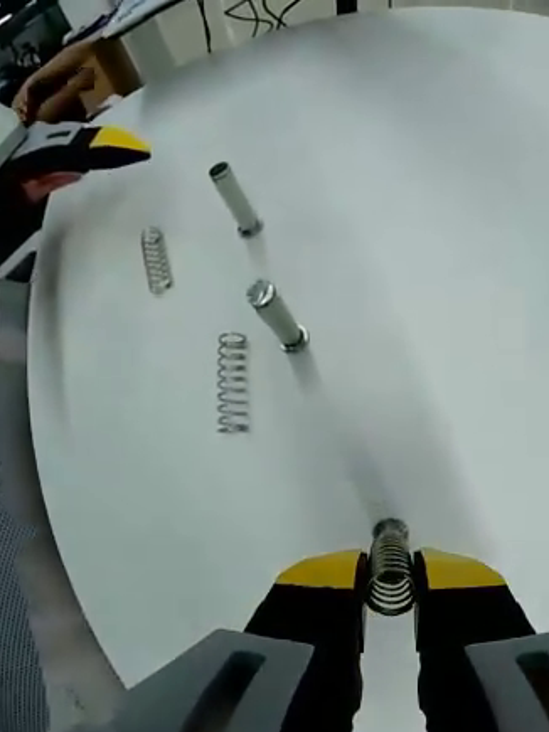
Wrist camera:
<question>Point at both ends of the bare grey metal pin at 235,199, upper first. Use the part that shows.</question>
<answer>215,164 and 254,234</answer>
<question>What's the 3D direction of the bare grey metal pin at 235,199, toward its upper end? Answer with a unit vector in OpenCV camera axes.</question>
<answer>[-0.29, -0.24, -0.93]</answer>
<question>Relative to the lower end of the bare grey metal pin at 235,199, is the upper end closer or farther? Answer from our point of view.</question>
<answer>closer</answer>
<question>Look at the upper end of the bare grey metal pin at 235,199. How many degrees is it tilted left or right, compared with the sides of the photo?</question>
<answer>29 degrees left</answer>
